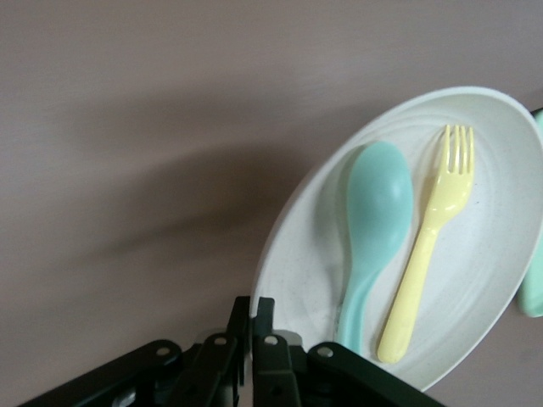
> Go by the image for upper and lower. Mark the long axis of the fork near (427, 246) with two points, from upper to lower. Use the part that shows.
(471, 127) and (384, 362)
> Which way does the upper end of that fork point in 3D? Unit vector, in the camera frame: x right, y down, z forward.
(0.17, -0.93, -0.32)
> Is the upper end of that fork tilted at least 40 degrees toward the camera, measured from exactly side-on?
No
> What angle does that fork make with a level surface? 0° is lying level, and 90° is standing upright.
11 degrees
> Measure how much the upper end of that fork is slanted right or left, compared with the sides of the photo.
20 degrees right
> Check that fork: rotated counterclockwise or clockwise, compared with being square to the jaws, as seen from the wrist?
Clockwise
